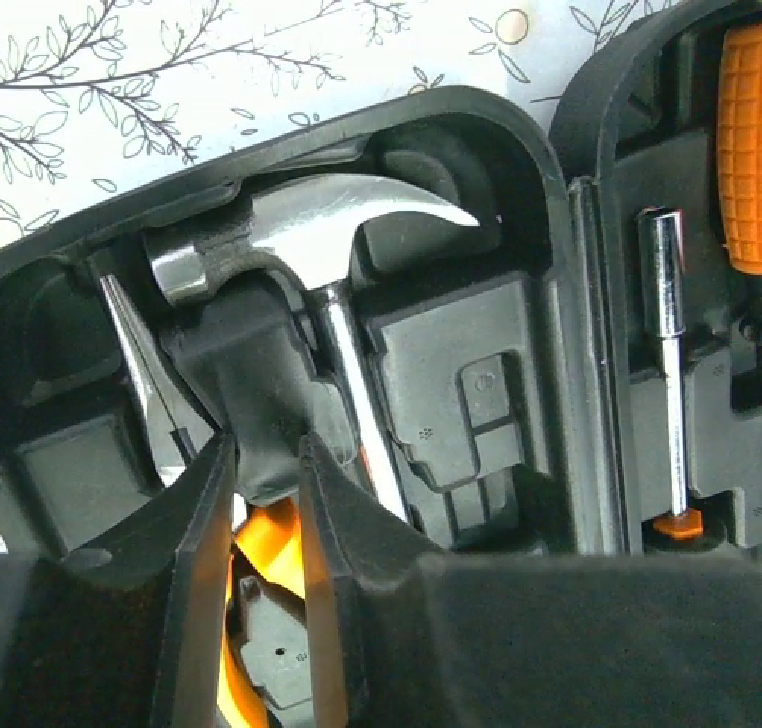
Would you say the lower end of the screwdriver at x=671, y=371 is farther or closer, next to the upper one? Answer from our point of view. Farther
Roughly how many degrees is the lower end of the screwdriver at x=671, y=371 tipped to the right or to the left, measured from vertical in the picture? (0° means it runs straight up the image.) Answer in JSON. {"direction": "right", "degrees": 5}
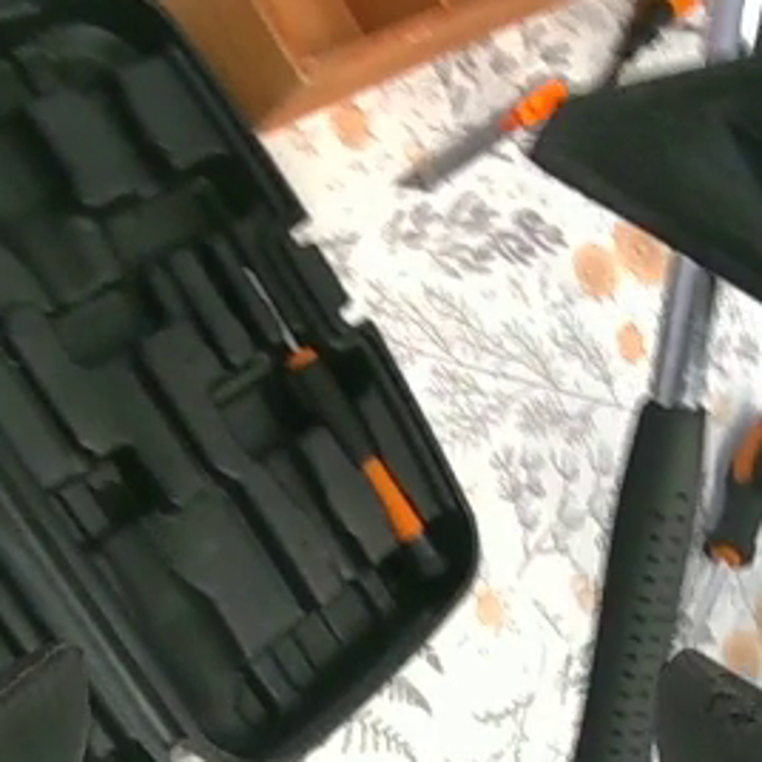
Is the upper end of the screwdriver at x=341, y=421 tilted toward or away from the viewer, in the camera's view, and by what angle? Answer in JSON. {"direction": "toward", "degrees": 2}
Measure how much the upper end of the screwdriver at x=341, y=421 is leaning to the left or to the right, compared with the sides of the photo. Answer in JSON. {"direction": "left", "degrees": 33}
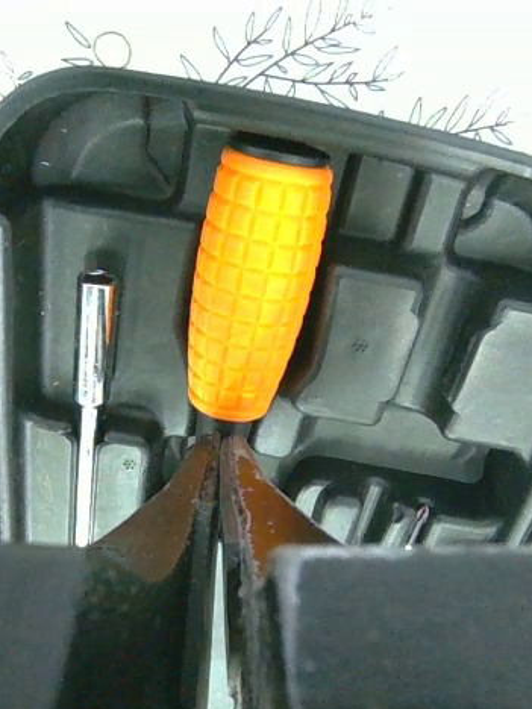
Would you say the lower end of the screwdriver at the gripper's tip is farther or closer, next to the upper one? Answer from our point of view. Farther
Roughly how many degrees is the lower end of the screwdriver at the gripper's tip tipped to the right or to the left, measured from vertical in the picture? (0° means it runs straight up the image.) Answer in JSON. {"direction": "left", "degrees": 11}
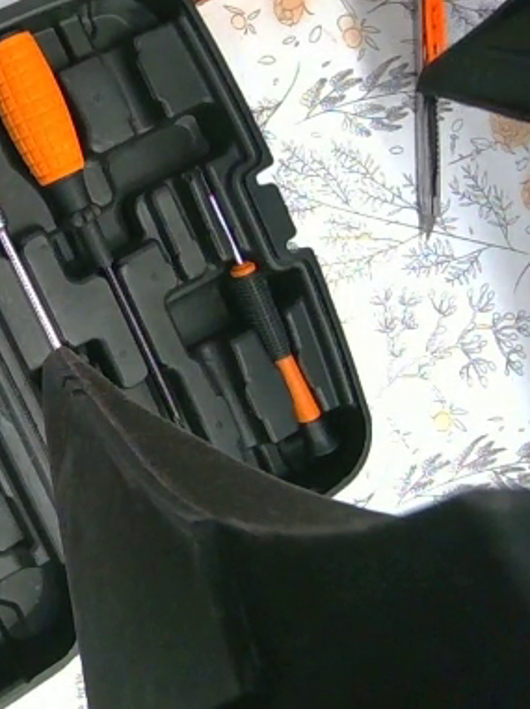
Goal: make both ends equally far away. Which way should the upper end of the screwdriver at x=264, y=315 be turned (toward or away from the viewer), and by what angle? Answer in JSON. {"turn": "away", "degrees": 16}
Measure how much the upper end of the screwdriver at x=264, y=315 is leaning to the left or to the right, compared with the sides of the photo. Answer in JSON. {"direction": "left", "degrees": 25}
